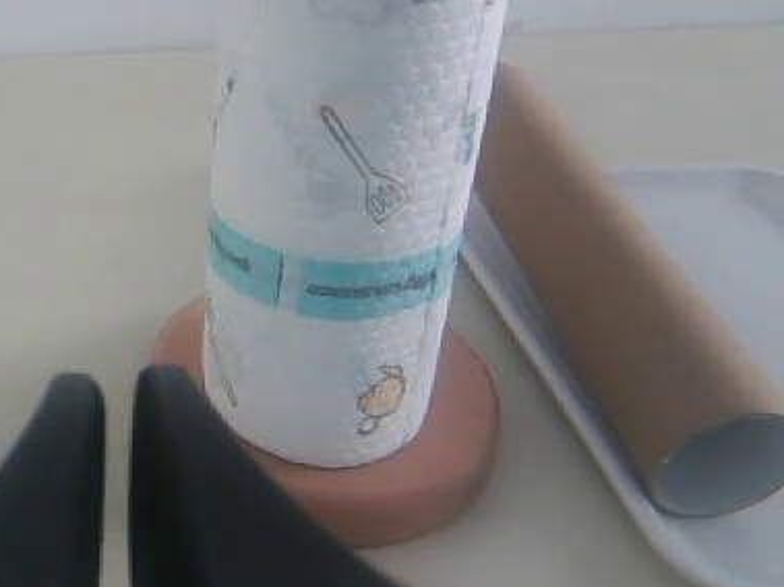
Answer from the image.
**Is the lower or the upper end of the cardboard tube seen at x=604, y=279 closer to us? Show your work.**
Ends: upper x=477, y=79; lower x=748, y=505
Axis, lower to upper (right, down, forward): (-0.24, -0.67, 0.70)
Result: The lower end

